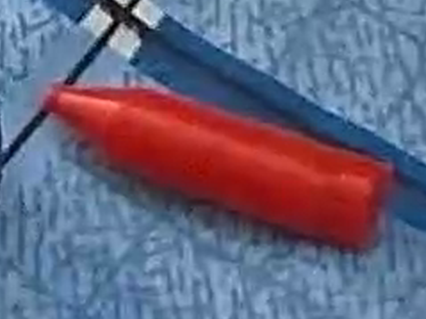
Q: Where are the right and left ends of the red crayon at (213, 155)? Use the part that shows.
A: (382, 212) and (45, 95)
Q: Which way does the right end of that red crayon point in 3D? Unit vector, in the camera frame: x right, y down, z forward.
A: [0.89, 0.31, -0.33]
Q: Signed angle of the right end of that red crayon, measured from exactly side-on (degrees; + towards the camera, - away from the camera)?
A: 20
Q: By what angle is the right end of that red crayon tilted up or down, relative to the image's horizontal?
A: 19 degrees down
